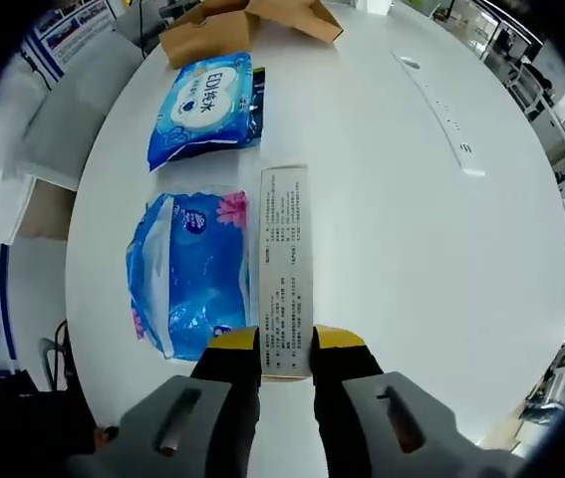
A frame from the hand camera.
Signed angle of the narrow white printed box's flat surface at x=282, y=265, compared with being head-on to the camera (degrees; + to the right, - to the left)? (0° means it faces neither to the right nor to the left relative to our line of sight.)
-3
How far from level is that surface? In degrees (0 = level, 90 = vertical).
1 deg
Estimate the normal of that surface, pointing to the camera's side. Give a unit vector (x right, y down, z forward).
x=-0.06, y=-0.23, z=-0.97
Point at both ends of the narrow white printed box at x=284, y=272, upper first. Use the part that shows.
x=283, y=166 and x=285, y=377
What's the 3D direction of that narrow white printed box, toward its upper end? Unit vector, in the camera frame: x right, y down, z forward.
x=-0.01, y=-0.97, z=0.23
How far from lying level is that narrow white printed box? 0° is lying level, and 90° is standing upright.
0 deg
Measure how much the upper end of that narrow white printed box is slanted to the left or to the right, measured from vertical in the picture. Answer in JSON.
{"direction": "left", "degrees": 1}
